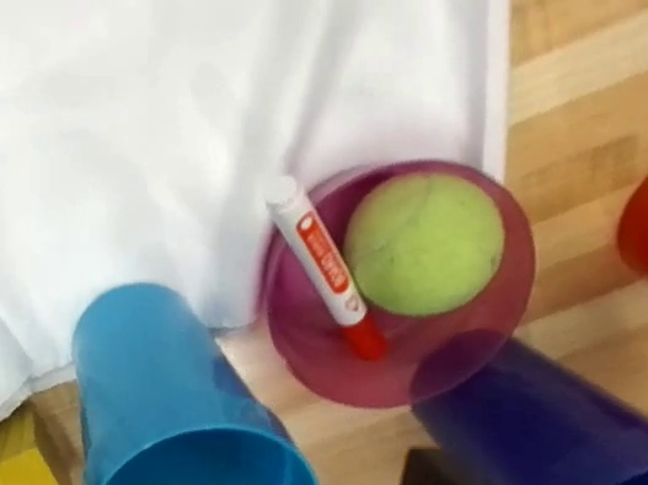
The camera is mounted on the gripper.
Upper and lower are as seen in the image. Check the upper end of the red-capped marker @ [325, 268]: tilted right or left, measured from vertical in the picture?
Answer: Left.
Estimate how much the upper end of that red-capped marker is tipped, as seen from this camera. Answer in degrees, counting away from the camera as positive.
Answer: -53
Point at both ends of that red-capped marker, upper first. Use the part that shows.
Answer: [274, 178] and [376, 359]
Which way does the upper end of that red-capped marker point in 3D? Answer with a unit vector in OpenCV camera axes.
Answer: x=-0.30, y=-0.56, z=-0.77
